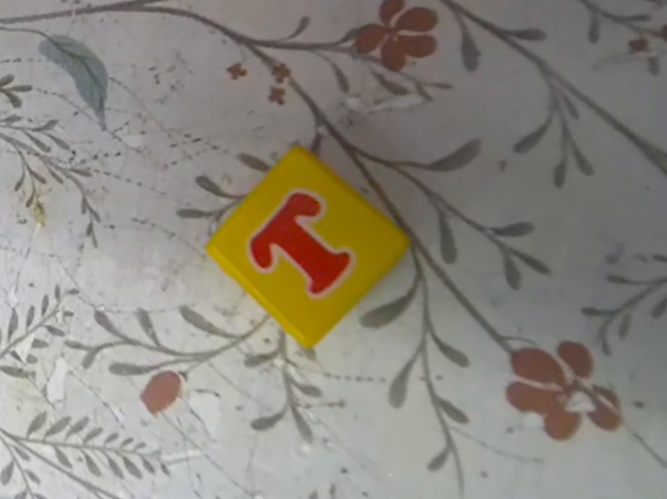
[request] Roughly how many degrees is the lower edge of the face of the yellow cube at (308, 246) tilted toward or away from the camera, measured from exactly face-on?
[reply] 0°
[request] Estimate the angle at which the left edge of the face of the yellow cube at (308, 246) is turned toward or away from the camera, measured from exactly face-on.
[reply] away by 2°
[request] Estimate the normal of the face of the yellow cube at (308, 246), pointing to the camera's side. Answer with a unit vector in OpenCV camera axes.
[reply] (-0.01, 0.01, -1.00)
